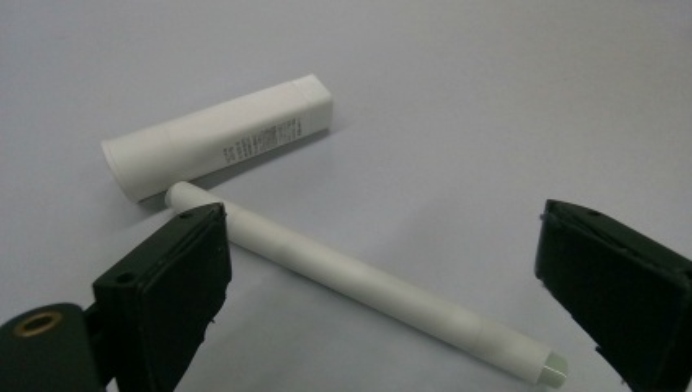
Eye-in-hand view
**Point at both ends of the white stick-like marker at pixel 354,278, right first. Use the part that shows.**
564,380 and 170,188

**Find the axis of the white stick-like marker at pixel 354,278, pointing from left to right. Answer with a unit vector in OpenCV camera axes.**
(0.90, 0.40, -0.17)

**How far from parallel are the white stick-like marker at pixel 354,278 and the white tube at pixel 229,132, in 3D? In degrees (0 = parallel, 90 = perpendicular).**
60°

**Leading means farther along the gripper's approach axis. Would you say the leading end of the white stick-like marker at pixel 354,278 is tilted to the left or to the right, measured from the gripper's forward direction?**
To the left

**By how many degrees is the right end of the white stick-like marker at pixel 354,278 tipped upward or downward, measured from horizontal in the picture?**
Downward by 26°

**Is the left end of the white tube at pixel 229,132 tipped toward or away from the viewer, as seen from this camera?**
Toward the viewer

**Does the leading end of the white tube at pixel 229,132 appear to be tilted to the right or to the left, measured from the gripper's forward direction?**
To the right

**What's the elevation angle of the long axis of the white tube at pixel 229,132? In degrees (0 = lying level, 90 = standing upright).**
3°

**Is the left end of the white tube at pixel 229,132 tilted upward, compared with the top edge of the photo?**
No

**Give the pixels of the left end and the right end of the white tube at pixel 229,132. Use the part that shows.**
113,173 and 331,96

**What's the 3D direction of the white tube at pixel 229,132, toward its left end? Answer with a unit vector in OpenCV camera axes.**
(-0.82, 0.41, -0.41)

